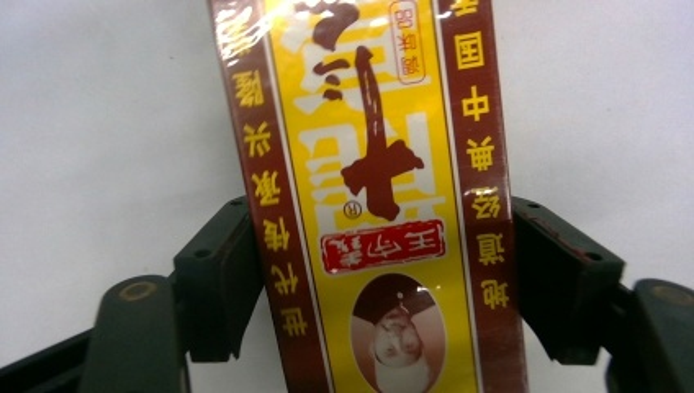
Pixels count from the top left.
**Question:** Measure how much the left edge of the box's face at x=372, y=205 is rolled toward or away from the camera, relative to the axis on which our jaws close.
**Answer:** 3° away

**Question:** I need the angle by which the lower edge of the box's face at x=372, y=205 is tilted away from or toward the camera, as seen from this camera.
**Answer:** 11° away

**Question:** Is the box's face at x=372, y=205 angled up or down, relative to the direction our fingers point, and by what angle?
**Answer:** 7° up

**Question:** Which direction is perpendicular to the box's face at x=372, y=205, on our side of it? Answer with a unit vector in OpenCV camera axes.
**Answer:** x=-0.06, y=0.17, z=-0.98

